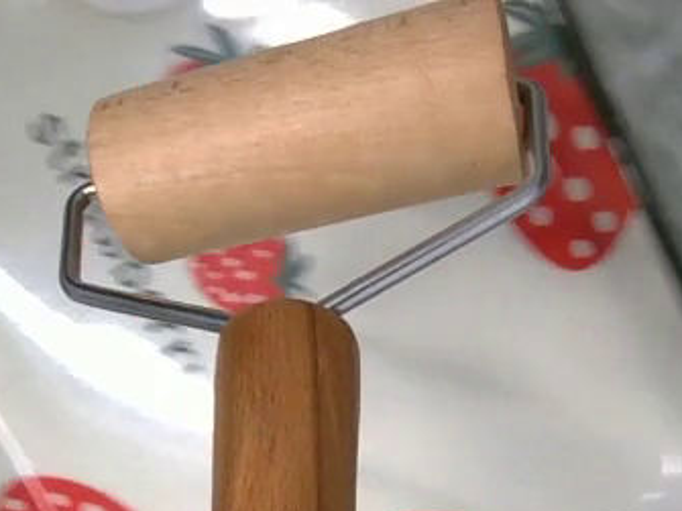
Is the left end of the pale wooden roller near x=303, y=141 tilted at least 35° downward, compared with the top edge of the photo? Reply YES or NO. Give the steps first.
Ends: left x=99, y=200; right x=515, y=80
Result: NO

